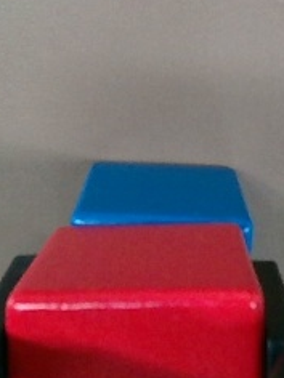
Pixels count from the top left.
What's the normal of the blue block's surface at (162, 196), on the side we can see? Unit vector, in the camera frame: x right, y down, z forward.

x=0.03, y=-0.93, z=-0.38

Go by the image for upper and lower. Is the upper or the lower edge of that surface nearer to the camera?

the lower edge

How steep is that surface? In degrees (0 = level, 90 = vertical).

87°

